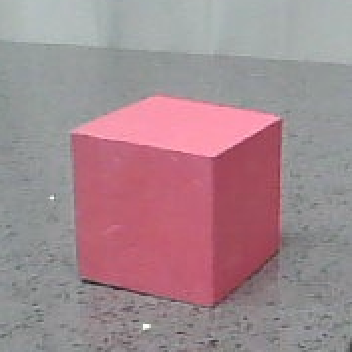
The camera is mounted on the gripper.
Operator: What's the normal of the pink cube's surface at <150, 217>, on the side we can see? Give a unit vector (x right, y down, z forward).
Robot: [-0.52, 0.30, -0.80]
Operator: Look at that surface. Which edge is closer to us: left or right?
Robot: The right edge.
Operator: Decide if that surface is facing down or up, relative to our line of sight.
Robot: Down.
